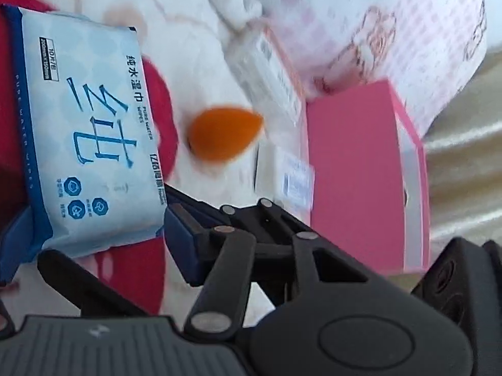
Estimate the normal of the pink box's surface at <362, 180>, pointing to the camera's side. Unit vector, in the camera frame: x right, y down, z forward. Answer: (-0.56, -0.20, -0.81)
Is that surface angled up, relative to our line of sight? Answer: yes
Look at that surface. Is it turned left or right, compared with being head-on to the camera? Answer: left
